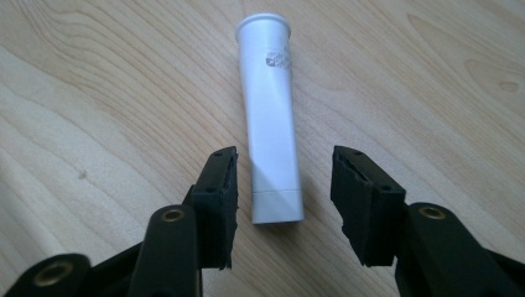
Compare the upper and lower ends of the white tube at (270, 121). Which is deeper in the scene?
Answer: Upper.
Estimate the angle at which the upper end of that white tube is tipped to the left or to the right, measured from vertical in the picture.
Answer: 5° left.
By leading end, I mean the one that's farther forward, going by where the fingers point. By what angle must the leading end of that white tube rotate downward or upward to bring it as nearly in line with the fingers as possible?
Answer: Turn it 60° down.
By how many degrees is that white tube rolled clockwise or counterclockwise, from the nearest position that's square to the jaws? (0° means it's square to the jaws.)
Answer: 5° CCW.
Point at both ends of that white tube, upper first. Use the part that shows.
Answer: (260, 13) and (278, 222)
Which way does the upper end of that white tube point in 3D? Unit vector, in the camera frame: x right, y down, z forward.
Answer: x=-0.08, y=-0.98, z=0.21
